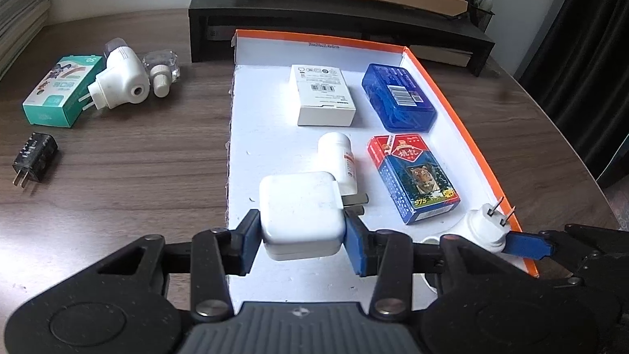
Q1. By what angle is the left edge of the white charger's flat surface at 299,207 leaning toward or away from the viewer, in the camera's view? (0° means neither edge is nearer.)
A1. 0°

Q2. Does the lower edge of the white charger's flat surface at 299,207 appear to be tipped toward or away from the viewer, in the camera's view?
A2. toward

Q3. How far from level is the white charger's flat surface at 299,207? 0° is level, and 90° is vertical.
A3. 9°

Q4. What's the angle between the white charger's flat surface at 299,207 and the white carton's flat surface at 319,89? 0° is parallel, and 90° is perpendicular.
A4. 9°

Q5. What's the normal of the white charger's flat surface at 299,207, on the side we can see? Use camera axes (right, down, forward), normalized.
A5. x=0.03, y=-0.61, z=-0.79

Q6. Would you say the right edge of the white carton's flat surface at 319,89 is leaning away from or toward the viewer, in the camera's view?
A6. away

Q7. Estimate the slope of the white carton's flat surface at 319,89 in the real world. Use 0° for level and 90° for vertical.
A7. 1°

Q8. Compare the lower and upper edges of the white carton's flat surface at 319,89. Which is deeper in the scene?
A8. upper

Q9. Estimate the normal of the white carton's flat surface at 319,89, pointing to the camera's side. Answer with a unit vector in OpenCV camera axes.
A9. x=0.19, y=-0.59, z=-0.78

